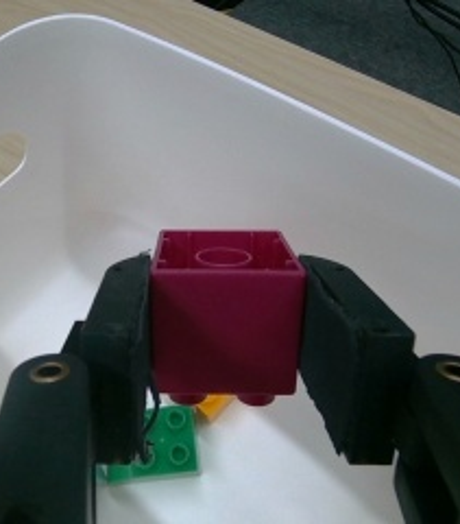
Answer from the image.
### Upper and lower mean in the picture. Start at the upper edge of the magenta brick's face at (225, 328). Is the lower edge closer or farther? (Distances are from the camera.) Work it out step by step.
Normal (right, down, forward): x=0.06, y=0.25, z=-0.97
Result: Farther.

